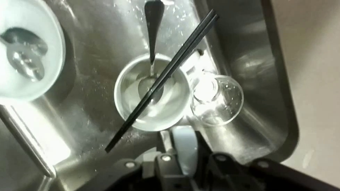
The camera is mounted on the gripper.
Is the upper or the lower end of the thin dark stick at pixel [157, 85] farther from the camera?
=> Lower
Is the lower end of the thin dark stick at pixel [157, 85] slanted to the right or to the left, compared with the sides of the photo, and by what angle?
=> 38 deg left
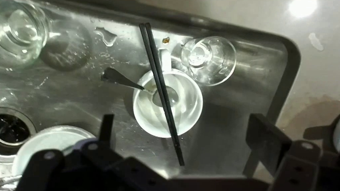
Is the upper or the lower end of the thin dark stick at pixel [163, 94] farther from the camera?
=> Lower
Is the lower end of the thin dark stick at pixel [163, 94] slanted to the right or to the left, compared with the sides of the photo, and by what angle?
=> 15 deg right
